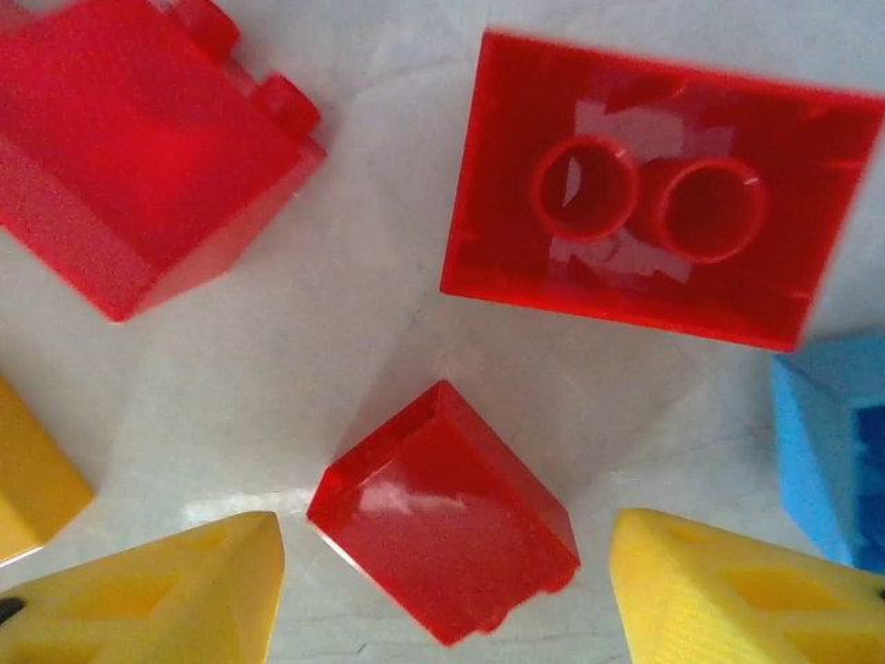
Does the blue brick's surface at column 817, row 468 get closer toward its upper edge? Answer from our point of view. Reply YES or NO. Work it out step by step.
Normal (right, down, forward): x=-0.97, y=0.20, z=0.14
Result: YES
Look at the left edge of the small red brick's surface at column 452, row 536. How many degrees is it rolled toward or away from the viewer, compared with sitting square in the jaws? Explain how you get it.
Normal (right, down, forward): x=-0.03, y=0.30, z=-0.95
Line between the fingertips: x=1.00, y=-0.01, z=0.00
Result: 2 degrees away
